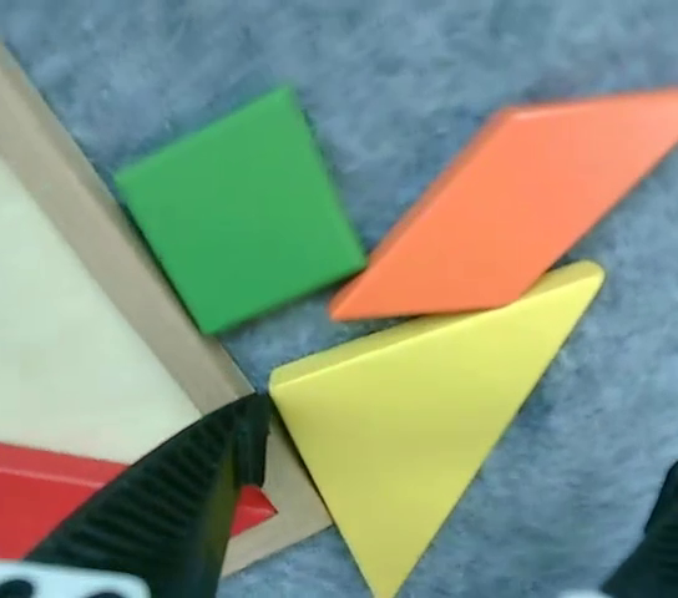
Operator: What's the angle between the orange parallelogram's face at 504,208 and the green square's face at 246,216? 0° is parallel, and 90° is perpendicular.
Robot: 0 degrees.
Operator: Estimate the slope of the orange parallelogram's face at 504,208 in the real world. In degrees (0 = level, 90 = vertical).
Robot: 1 degree.
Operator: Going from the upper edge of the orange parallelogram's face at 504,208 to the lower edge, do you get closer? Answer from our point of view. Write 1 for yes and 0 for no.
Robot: 0
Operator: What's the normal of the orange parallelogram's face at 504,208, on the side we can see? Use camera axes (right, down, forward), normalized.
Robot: [0.05, 0.40, -0.92]
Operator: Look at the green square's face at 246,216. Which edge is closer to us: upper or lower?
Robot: The upper edge.
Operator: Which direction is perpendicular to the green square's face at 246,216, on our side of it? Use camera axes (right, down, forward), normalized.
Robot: [0.05, 0.40, -0.91]
